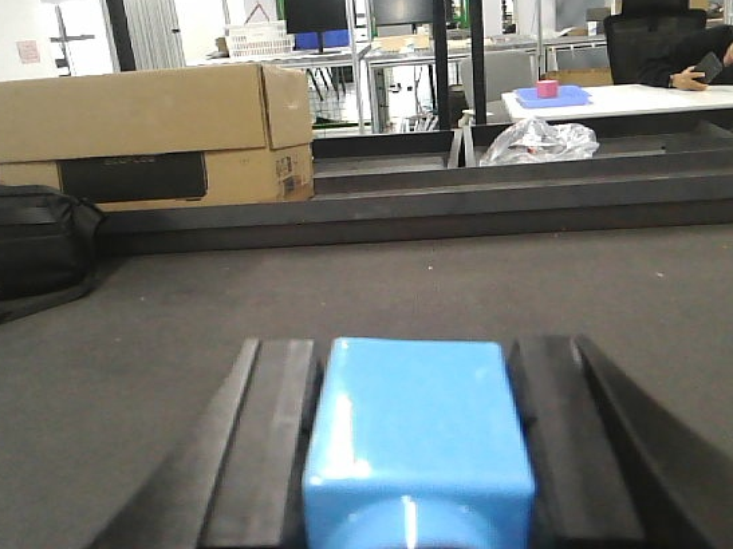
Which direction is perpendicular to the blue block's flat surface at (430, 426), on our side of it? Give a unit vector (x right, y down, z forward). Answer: [0.00, -0.89, -0.45]
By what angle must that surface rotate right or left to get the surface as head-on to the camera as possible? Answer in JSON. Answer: {"turn": "left", "degrees": 4}
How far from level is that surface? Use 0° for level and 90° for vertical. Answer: 7 degrees
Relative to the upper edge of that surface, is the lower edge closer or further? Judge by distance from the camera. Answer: closer
